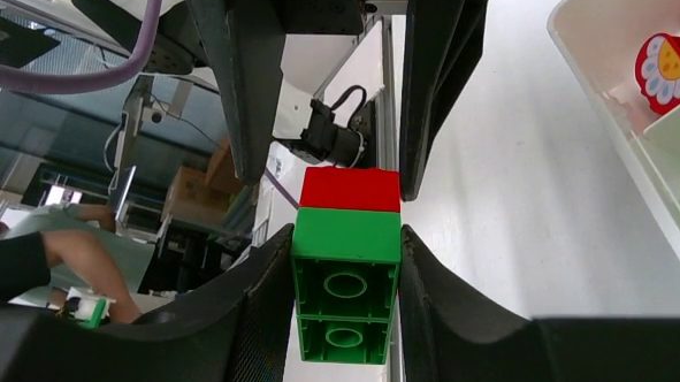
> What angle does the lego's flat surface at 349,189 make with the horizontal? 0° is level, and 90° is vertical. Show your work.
Normal (right, down, forward): (0.01, -0.71, -0.71)
Up: (-0.87, -0.31, -0.39)
Result: 61 deg.
